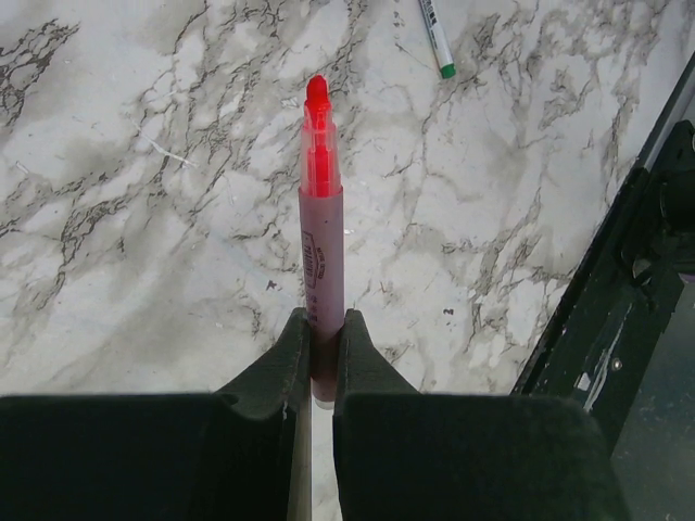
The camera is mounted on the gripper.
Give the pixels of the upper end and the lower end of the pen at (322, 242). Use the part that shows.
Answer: (317, 76) and (327, 403)
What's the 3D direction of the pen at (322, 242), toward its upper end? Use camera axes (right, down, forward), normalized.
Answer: [0.00, -0.85, -0.52]
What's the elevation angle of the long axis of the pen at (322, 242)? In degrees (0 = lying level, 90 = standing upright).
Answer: 30°.
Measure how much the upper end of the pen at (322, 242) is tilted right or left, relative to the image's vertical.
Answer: 2° left.
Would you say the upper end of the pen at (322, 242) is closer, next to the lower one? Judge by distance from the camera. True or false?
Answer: True.
